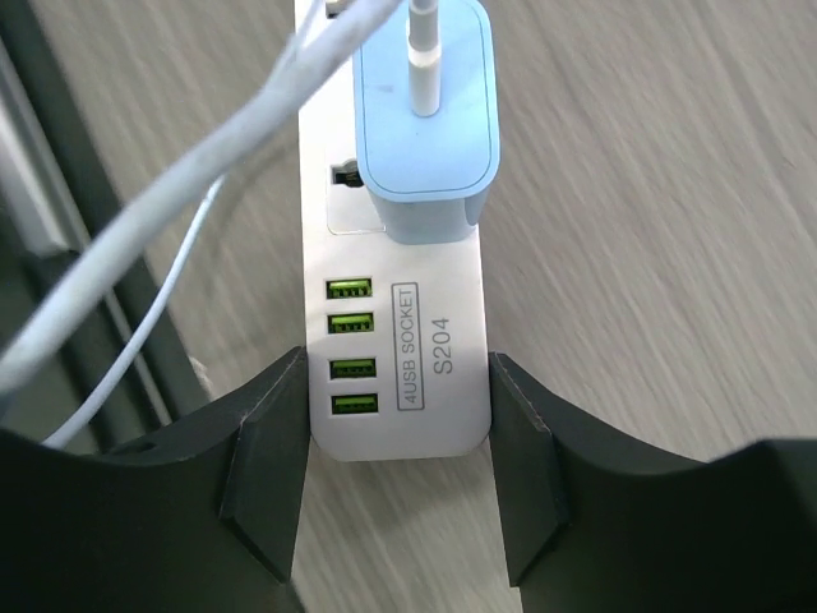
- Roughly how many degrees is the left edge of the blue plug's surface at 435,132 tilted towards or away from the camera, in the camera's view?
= 0°
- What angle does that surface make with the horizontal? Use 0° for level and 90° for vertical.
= 10°
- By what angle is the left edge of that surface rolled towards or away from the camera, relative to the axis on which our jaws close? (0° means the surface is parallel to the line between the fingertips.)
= 3° away
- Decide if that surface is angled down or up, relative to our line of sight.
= up
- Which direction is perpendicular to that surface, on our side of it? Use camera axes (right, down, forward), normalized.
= (-0.05, -0.08, -1.00)
